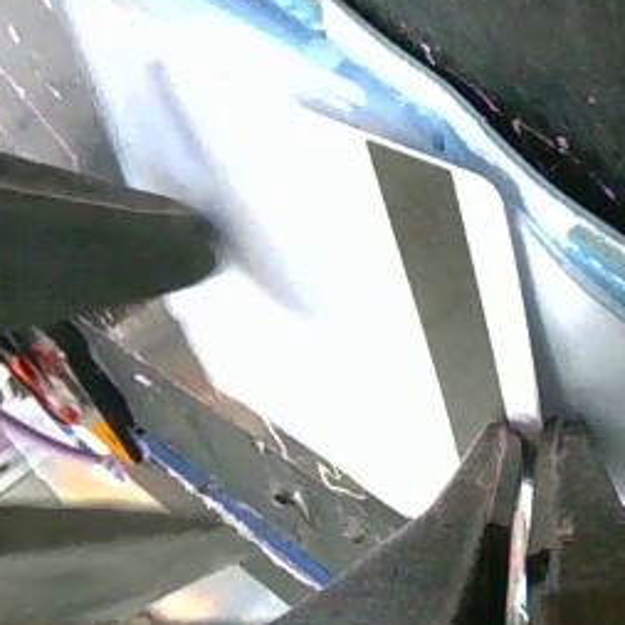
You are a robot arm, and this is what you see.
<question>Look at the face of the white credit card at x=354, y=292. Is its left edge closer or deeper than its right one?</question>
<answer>deeper</answer>
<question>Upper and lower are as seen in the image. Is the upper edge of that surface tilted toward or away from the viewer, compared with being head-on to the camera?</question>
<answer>toward</answer>
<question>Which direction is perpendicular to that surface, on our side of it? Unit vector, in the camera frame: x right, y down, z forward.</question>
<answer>x=-0.72, y=0.59, z=-0.37</answer>
